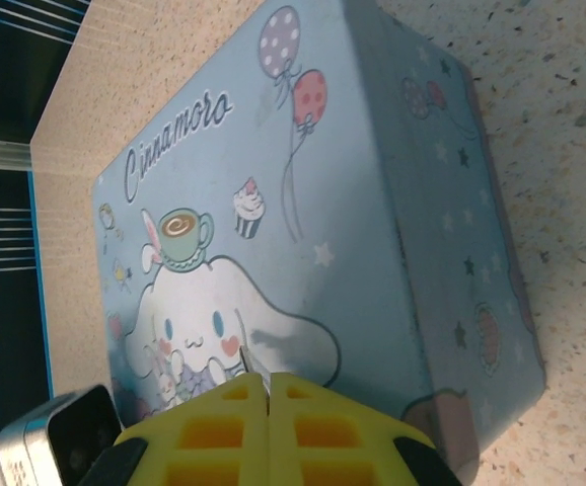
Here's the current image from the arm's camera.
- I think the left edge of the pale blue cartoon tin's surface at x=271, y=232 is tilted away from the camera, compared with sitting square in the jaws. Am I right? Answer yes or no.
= yes
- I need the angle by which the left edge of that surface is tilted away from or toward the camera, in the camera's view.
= away by 46 degrees
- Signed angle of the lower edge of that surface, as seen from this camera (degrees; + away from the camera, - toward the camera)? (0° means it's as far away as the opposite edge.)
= -1
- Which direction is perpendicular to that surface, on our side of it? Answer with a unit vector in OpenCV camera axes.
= [-0.68, 0.01, -0.73]
